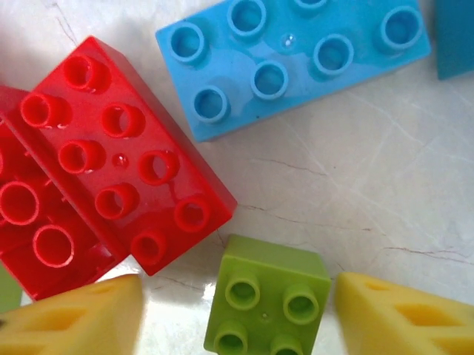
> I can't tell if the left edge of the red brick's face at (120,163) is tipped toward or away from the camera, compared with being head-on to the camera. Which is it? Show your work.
Normal (right, down, forward): [-0.07, 0.13, -0.99]
Result: Away from the camera
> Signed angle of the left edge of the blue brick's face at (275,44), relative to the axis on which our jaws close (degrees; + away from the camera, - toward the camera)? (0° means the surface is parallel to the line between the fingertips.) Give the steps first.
Normal (right, down, forward): [-0.08, 0.17, -0.98]
Line between the fingertips: [1.00, -0.01, 0.00]
Result: 5
